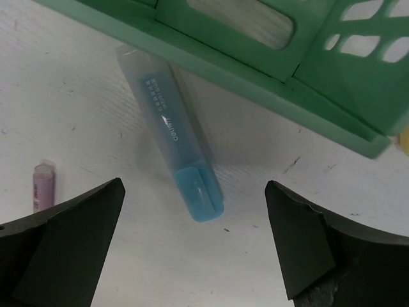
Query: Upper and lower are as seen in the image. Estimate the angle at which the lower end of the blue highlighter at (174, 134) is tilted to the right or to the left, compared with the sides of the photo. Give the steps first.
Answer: Ends: lower (211, 219); upper (133, 41)
Result: 24 degrees right
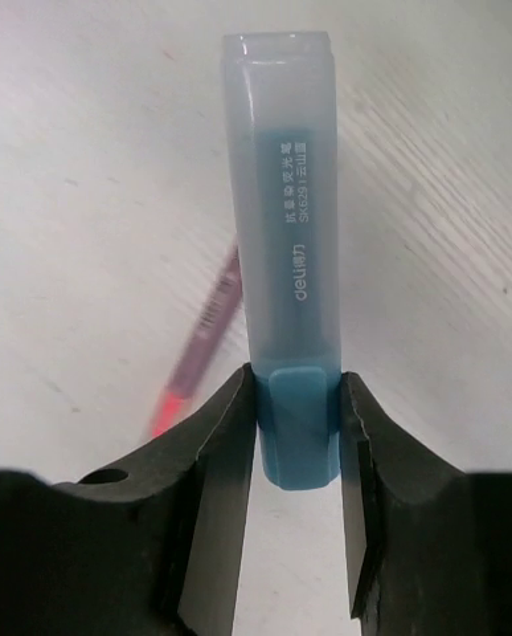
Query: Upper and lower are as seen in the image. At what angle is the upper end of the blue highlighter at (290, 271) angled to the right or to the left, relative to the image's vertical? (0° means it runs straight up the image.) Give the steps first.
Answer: Ends: upper (278, 32); lower (301, 490)
Result: 3 degrees left
